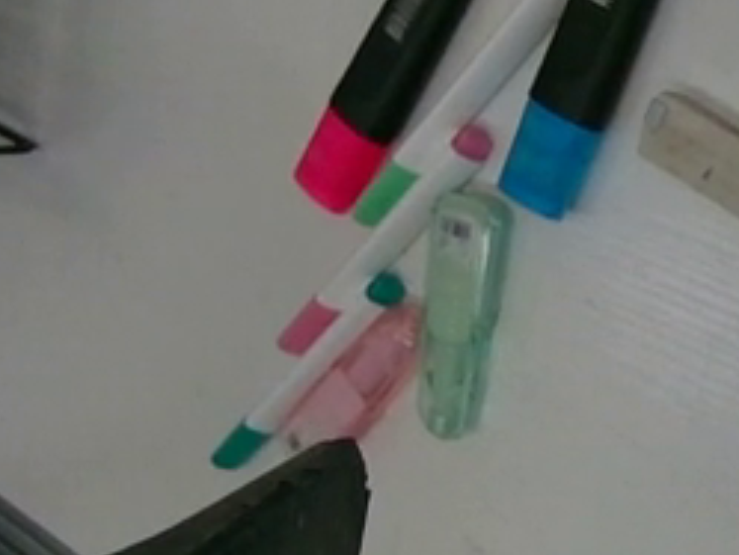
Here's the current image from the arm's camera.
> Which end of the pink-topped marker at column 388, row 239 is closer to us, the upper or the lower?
upper
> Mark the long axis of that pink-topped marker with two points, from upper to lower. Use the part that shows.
column 487, row 130 and column 286, row 351
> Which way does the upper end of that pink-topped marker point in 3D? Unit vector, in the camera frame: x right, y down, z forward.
x=0.53, y=-0.59, z=-0.61
